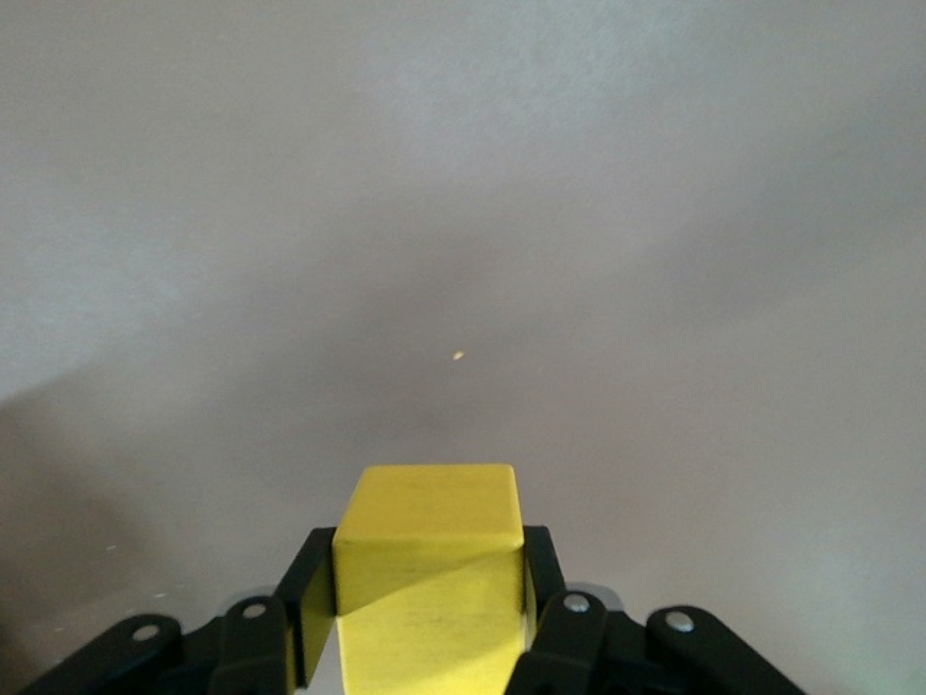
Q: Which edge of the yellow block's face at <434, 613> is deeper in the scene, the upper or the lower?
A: the lower edge
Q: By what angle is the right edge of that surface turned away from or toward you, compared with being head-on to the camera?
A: toward me by 5°
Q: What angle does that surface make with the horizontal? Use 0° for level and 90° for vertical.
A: 10°
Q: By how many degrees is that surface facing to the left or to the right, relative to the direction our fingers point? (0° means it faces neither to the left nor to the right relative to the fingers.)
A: to the left by 2°
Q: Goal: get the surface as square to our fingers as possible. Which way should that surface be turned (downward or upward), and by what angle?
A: turn it upward by 3°
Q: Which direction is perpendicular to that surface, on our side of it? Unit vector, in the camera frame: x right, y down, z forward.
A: (-0.03, 0.16, -0.99)
